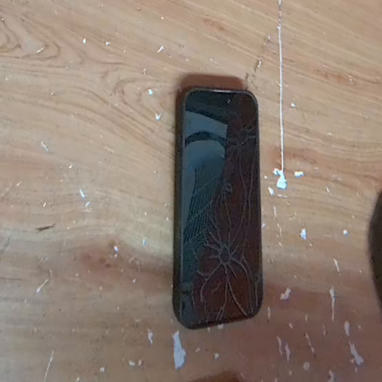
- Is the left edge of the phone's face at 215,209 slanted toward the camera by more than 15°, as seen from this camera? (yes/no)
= Yes.
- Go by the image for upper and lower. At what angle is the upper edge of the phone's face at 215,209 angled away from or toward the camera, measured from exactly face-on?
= Toward by 10°.
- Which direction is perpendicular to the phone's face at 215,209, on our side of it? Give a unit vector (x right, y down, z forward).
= x=0.53, y=0.13, z=-0.84
